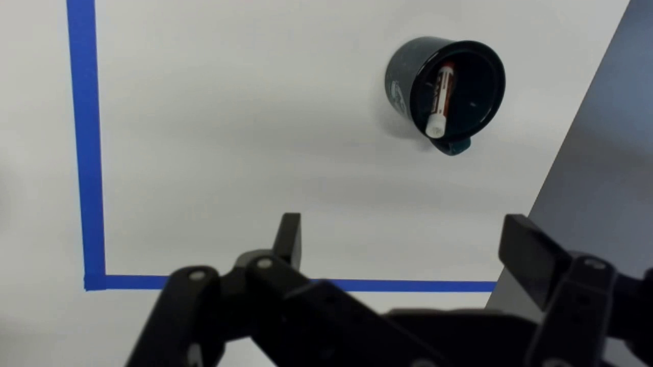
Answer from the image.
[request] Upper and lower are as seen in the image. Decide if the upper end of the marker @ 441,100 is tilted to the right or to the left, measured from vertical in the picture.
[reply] To the right.
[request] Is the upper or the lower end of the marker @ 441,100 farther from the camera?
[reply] The upper end.
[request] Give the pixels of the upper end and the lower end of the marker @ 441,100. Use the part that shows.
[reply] 448,61 and 434,138
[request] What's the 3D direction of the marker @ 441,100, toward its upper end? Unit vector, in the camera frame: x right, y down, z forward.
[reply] (0.29, -0.82, 0.50)
